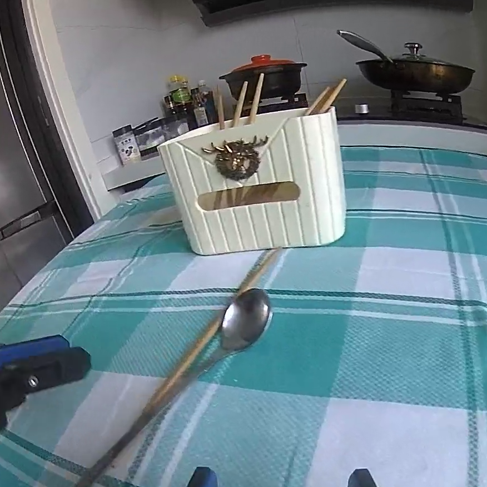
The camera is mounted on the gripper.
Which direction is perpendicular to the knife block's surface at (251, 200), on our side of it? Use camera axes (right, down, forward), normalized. [-0.26, 0.47, -0.84]
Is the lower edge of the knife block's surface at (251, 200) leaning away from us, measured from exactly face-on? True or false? true
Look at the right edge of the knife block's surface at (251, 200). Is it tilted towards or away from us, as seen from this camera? towards us
